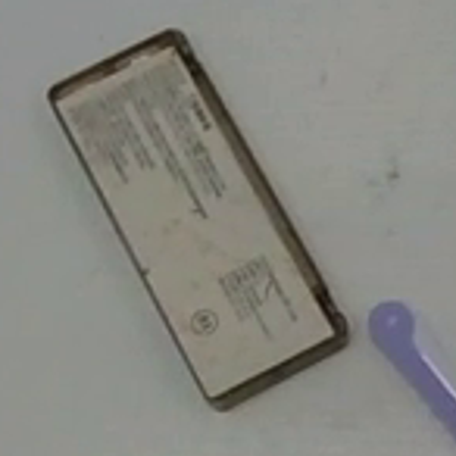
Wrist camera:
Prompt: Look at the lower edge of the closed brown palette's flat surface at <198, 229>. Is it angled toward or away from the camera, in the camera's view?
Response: Toward.

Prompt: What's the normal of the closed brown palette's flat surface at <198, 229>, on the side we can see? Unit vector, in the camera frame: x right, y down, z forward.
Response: [-0.19, -0.40, -0.90]

